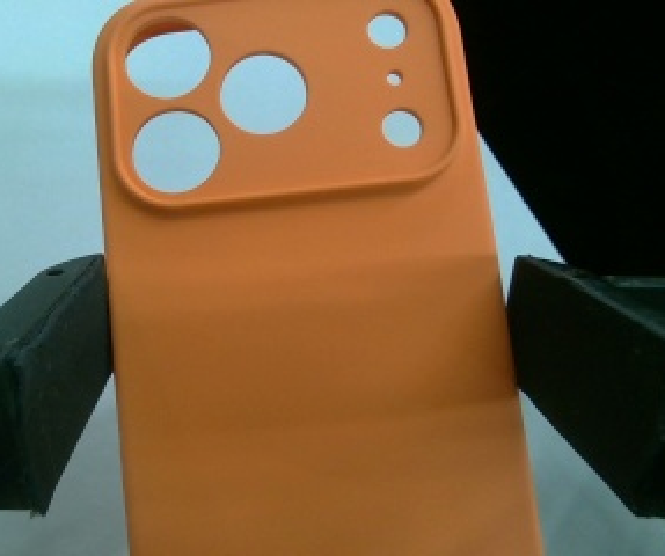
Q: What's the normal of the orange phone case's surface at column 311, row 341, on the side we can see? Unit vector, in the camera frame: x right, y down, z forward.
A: (0.14, -0.10, -0.98)
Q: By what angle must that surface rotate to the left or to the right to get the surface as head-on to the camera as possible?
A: turn it 6 degrees left
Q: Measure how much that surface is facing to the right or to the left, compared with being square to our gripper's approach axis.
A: 1 degree left
